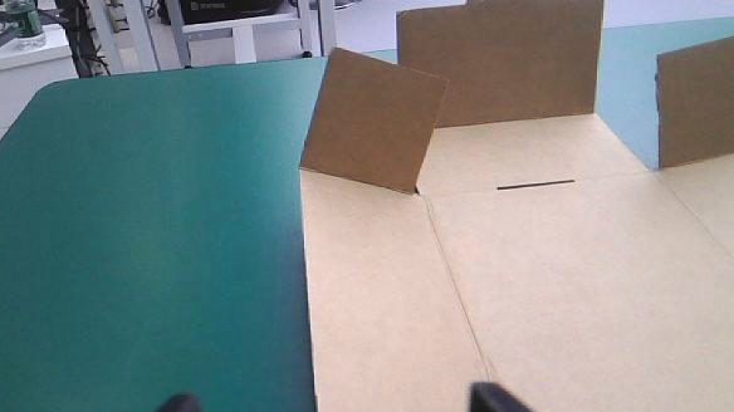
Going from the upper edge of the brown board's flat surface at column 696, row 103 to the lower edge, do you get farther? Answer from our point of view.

Yes.

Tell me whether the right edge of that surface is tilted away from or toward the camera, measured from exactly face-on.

Away from the camera.

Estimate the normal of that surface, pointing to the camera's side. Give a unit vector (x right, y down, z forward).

[0.20, 0.27, -0.94]

